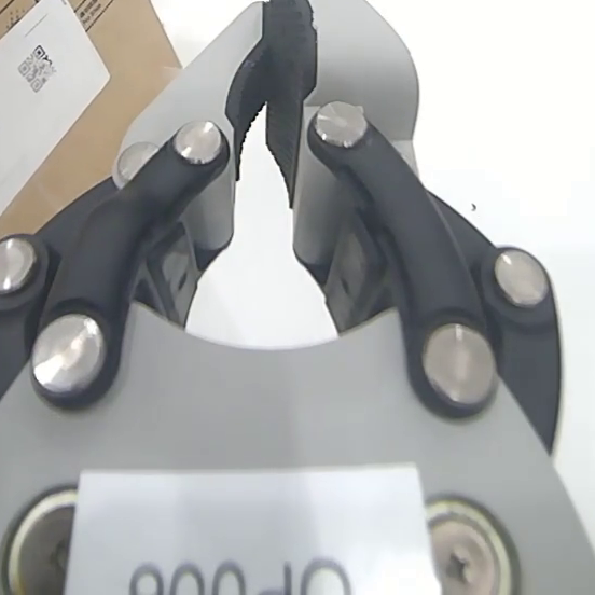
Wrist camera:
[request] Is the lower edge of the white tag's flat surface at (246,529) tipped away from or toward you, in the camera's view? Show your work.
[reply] Normal (right, down, forward): (0.03, -0.49, -0.87)
Result: Toward me.
